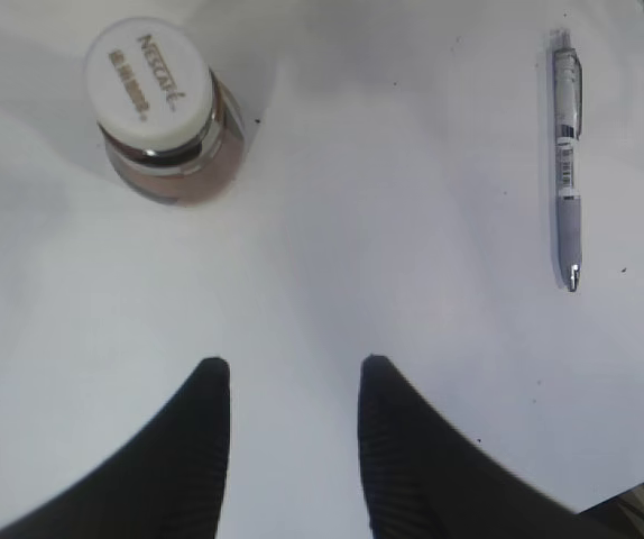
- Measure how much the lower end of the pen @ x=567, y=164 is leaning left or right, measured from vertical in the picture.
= 1 degree right
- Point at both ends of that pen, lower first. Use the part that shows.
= x=570, y=291 and x=565, y=30
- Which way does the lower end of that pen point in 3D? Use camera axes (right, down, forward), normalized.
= x=0.04, y=0.99, z=0.10
